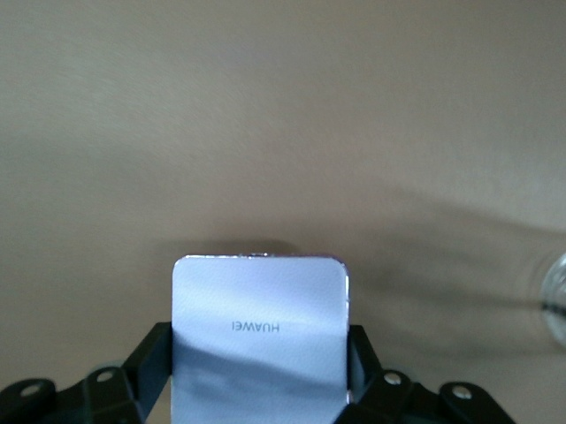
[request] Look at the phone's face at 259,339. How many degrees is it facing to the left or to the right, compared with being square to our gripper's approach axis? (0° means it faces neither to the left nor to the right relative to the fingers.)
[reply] to the left by 4 degrees
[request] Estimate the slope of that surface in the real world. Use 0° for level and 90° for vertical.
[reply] 10 degrees
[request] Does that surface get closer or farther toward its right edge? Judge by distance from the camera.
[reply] closer
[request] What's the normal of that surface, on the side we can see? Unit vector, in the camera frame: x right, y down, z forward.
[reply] x=-0.07, y=-0.07, z=-0.99
